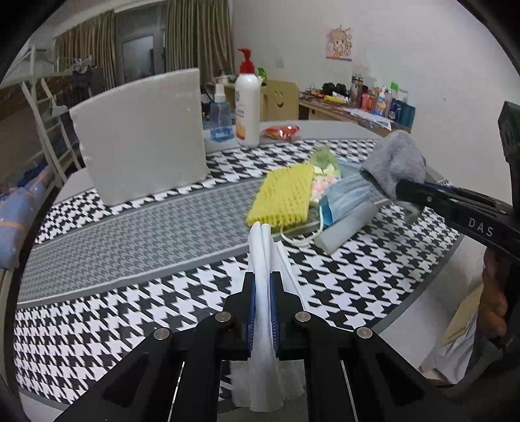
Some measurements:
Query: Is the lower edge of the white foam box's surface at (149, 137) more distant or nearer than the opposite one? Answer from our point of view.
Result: More distant.
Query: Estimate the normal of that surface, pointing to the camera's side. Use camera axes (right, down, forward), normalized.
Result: [0.37, 0.62, -0.69]
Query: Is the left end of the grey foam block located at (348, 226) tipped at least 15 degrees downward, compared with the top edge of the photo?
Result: Yep.
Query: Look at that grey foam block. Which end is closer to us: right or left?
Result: Left.
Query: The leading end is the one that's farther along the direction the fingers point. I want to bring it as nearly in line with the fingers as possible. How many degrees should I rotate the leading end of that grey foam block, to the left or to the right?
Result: Turn it 57 degrees left.
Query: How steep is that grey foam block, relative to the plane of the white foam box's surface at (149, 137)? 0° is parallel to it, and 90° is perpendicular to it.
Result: 15 degrees.
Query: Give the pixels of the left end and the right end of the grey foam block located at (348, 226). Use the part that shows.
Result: (318, 249) and (377, 203)
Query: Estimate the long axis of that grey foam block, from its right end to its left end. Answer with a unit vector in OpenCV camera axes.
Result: [-0.81, 0.37, -0.46]
